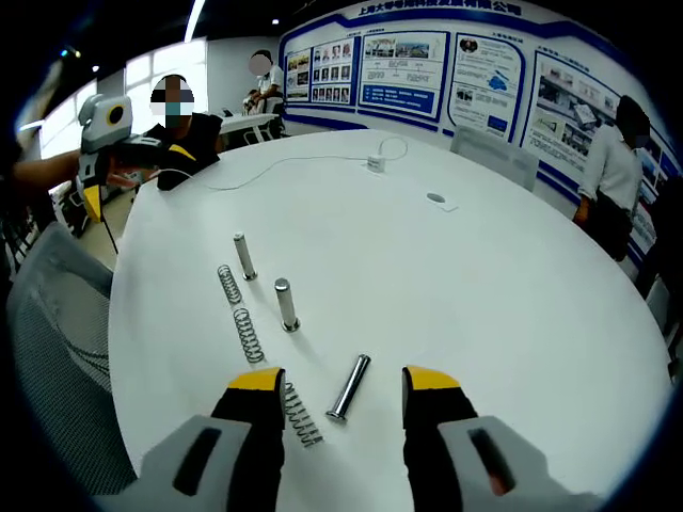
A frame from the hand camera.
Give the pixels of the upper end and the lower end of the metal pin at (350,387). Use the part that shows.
(366,355) and (334,418)
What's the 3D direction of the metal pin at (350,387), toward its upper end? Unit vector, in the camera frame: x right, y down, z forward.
(0.43, -0.53, 0.73)
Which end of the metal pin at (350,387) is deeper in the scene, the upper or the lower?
upper
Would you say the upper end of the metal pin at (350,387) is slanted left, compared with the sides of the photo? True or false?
false
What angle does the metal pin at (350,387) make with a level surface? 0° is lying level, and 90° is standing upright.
3 deg
